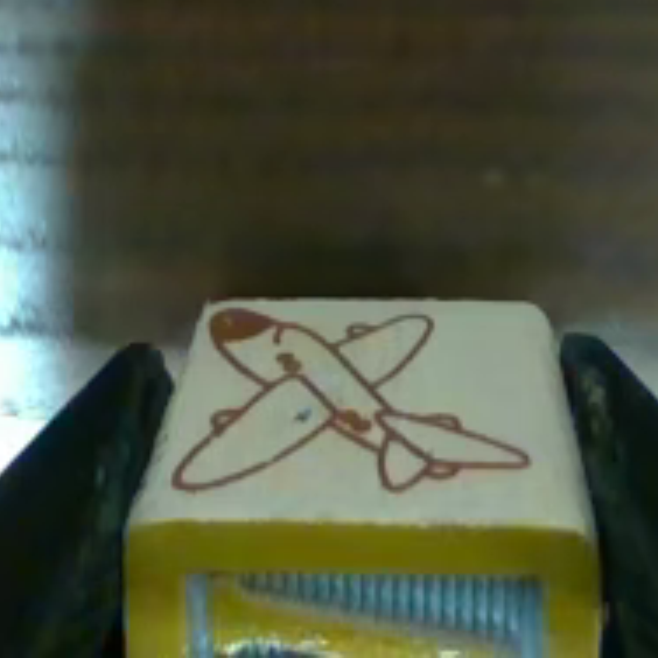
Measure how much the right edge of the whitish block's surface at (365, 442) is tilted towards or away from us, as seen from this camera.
Towards by 2°.

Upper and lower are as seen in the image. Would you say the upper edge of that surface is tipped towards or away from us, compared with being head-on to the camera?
Away.

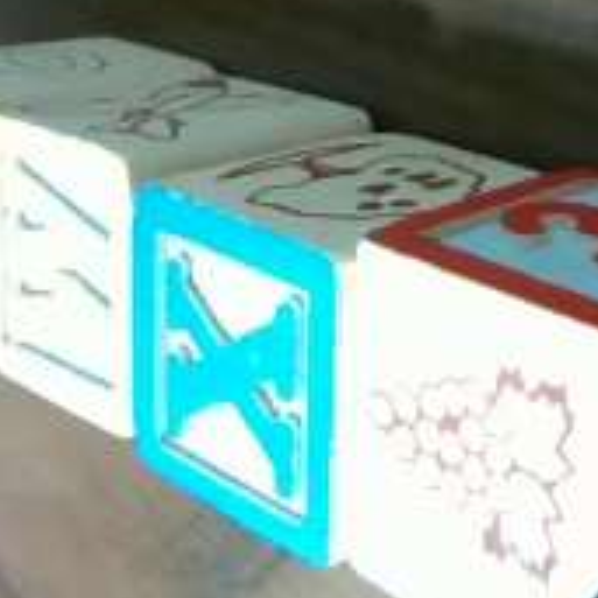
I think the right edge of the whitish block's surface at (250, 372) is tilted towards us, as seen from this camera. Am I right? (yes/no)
Yes.

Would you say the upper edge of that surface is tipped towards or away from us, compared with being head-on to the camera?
Towards.

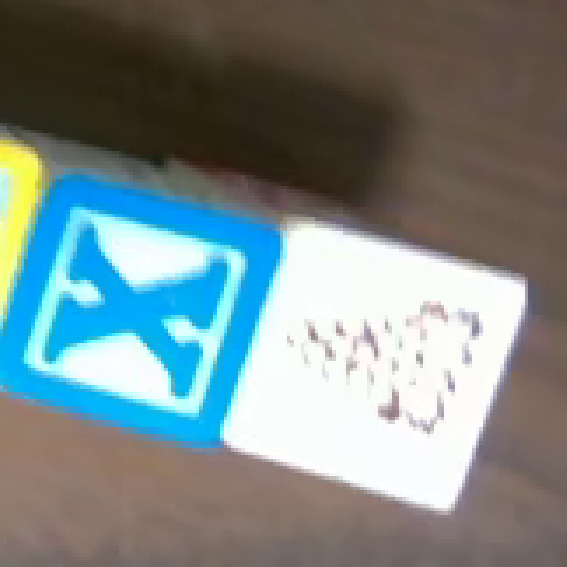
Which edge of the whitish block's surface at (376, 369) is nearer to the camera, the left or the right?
Left.

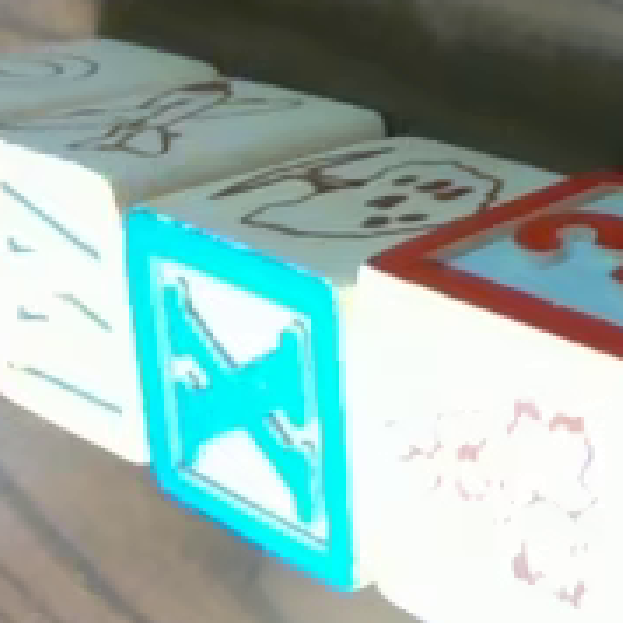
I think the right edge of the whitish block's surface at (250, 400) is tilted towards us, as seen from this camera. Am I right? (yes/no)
Yes.

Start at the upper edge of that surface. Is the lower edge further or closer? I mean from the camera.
Further.

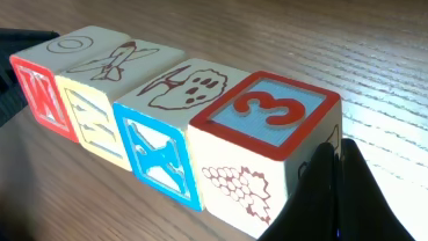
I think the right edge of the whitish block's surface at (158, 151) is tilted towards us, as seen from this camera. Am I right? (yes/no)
Yes.

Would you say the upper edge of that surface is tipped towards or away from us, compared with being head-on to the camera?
Towards.

